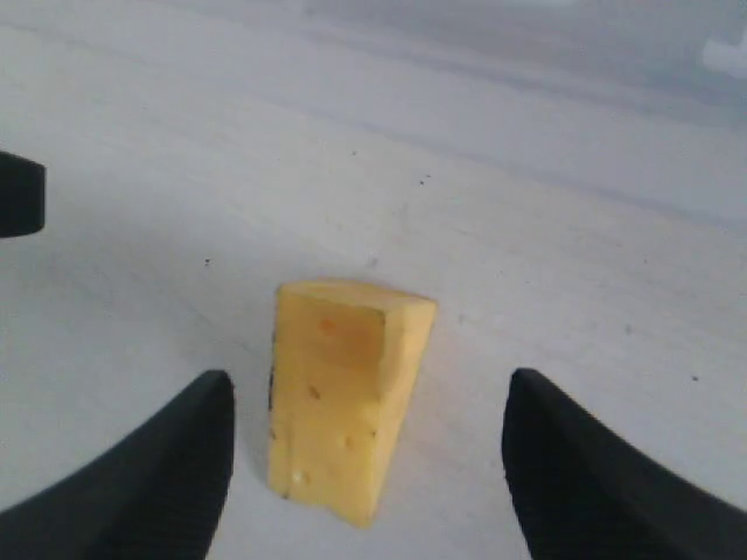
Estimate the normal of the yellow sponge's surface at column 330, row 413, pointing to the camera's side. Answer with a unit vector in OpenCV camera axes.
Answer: x=-0.40, y=0.39, z=-0.83
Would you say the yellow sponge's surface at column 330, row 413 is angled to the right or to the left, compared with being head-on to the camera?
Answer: left
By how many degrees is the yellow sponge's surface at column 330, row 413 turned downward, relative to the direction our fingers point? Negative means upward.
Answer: 3
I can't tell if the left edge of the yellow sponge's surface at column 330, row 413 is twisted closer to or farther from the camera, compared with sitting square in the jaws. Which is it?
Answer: farther
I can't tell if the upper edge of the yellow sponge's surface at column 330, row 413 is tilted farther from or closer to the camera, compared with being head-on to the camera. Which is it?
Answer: closer
